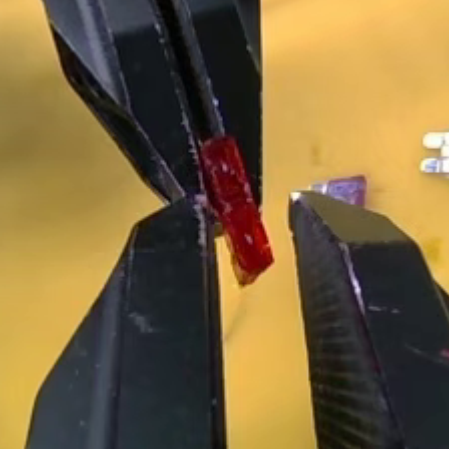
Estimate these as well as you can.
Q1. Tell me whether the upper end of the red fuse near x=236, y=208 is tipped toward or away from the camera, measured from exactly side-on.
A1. Away from the camera.

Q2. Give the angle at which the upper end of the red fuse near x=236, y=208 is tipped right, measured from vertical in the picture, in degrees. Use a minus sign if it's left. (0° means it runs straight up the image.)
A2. -18

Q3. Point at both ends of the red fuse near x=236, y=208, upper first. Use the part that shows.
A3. x=213, y=136 and x=260, y=281

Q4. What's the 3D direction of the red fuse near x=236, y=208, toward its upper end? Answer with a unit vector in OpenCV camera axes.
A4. [-0.27, -0.88, 0.40]

